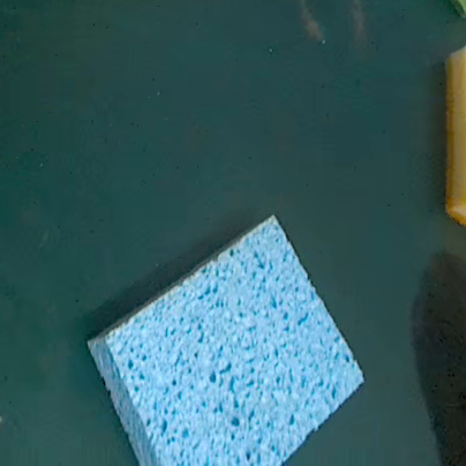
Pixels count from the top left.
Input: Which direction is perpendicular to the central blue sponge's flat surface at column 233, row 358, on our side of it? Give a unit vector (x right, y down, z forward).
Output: (0.59, -0.25, -0.77)
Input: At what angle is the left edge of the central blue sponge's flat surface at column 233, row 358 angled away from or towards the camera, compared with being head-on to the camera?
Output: Towards the camera by 37°.
